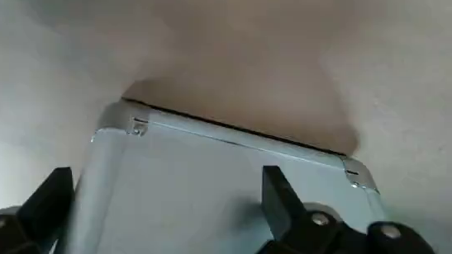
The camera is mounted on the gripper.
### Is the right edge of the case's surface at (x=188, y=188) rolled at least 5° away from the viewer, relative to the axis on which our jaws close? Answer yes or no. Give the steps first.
Normal (right, down, forward): [0.40, -0.47, -0.79]
Line between the fingertips: [0.99, -0.02, 0.11]
Result: yes

